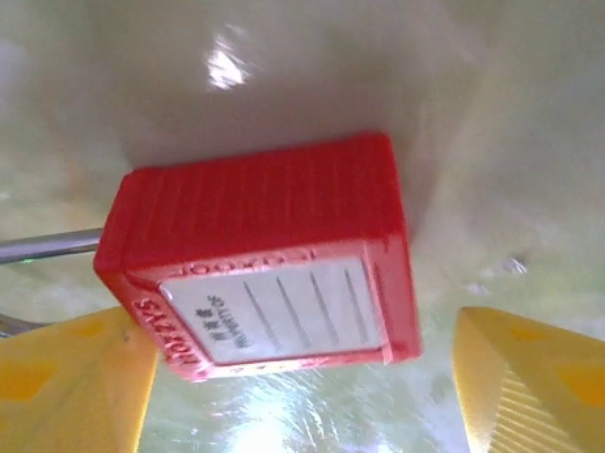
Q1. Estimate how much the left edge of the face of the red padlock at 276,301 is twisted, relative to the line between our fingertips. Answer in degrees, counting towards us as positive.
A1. 1

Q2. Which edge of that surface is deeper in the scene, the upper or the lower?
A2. lower

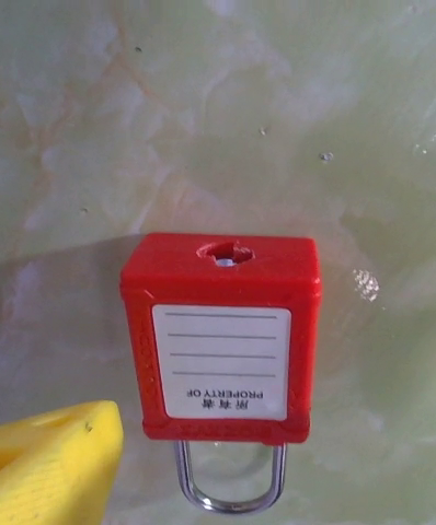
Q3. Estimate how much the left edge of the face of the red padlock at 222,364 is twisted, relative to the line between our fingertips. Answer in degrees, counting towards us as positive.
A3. 1

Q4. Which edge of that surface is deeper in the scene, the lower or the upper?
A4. lower

